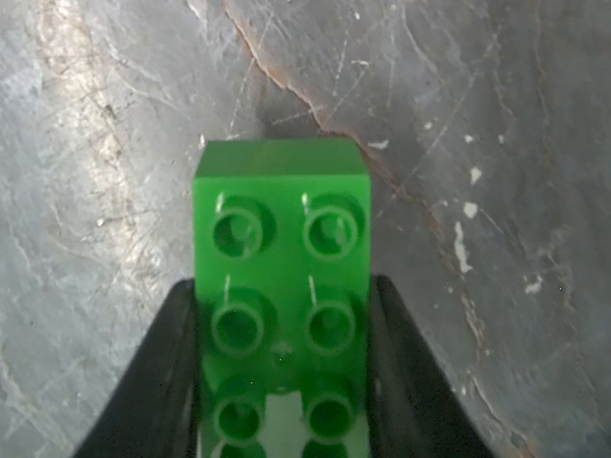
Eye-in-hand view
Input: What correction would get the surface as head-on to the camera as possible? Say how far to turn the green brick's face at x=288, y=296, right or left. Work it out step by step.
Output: Normal (right, down, forward): (0.03, 0.38, -0.92)
Result: 0 degrees.
